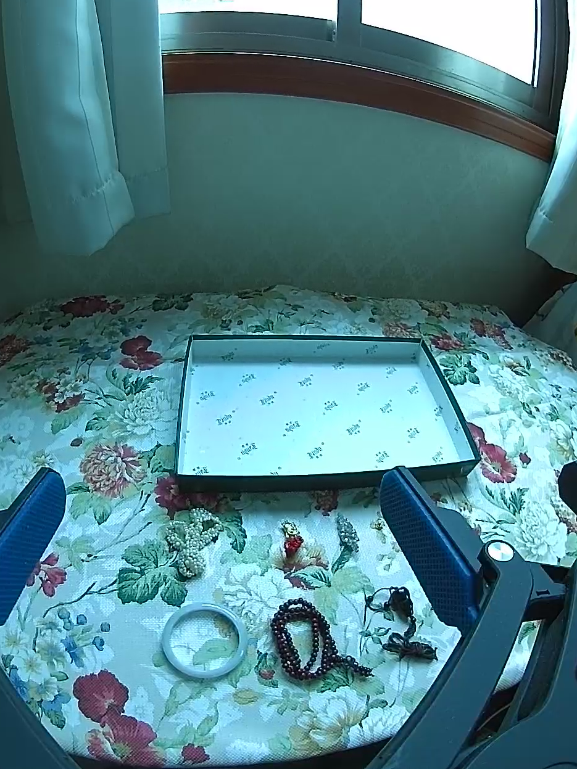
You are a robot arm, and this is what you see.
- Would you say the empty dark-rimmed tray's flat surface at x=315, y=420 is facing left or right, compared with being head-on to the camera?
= right
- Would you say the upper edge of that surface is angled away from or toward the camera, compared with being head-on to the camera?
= away from the camera
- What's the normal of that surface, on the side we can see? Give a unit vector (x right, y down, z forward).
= [0.12, -0.70, -0.70]
